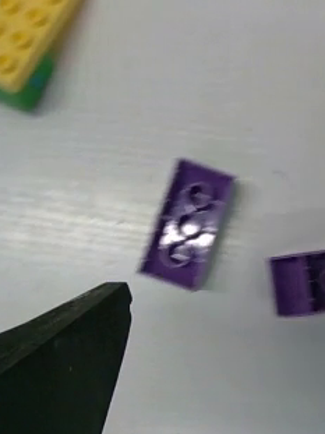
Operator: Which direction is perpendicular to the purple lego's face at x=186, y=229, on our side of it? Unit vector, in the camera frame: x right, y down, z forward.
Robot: x=-0.15, y=-0.09, z=-0.98
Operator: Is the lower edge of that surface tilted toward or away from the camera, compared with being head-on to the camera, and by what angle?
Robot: toward by 4 deg
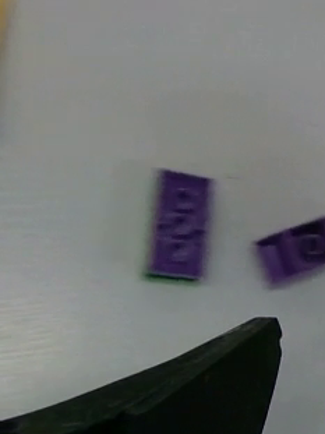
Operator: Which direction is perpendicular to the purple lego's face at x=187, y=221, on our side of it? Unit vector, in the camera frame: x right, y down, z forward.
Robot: x=0.11, y=-0.20, z=-0.97
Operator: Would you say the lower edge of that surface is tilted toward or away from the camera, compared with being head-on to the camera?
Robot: toward
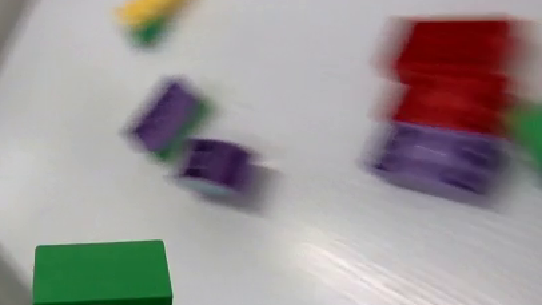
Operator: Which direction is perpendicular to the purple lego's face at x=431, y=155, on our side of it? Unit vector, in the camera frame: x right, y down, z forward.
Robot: x=-0.47, y=-0.37, z=-0.80
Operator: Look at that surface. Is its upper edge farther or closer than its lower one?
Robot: farther
